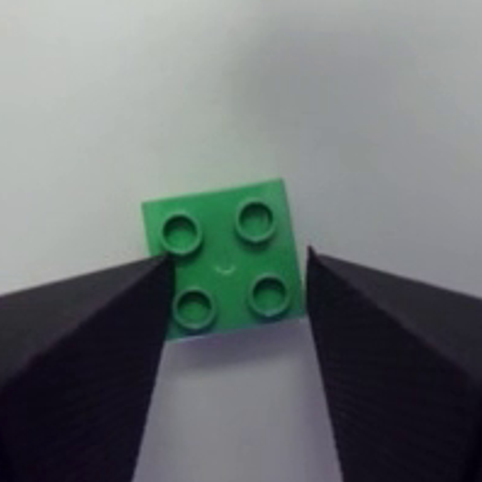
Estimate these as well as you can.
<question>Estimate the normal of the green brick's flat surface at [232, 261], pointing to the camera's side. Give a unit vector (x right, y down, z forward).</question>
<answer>x=0.01, y=0.09, z=-1.00</answer>
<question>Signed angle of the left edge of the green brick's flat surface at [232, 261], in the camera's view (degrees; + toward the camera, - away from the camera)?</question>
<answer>-1</answer>
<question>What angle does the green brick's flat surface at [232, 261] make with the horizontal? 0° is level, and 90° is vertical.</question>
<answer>3 deg</answer>
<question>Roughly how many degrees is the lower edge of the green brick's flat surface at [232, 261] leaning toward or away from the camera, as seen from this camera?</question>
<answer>7 deg away</answer>
